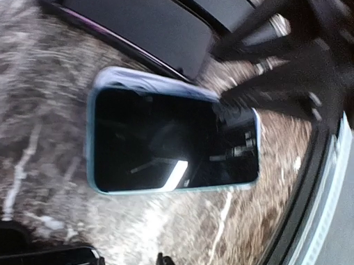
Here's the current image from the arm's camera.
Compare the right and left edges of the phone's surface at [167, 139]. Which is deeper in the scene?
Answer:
Right
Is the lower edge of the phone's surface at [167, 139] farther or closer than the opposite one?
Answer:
Closer
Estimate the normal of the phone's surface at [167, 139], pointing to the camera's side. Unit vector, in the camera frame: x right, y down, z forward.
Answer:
[0.48, -0.17, -0.86]
